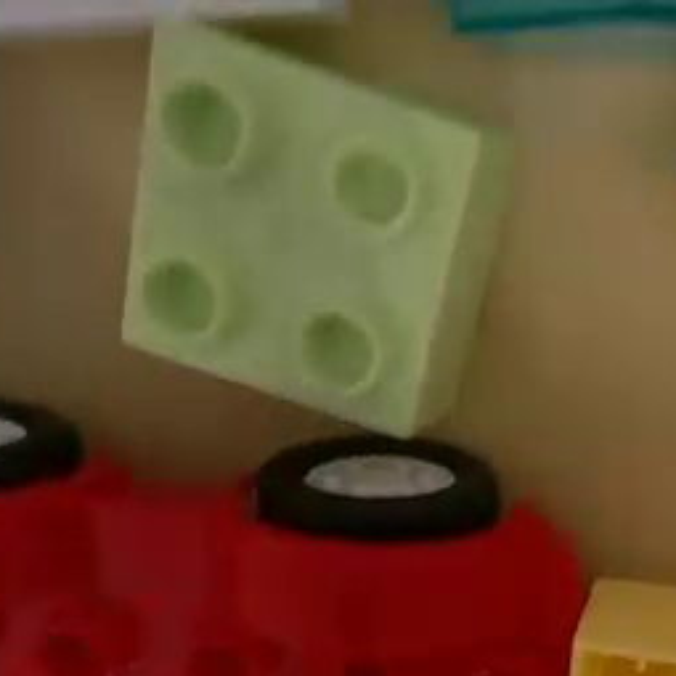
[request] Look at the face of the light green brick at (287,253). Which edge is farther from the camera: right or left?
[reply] the left edge
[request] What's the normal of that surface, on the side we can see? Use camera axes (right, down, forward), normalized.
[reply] [-0.33, 0.14, -0.93]
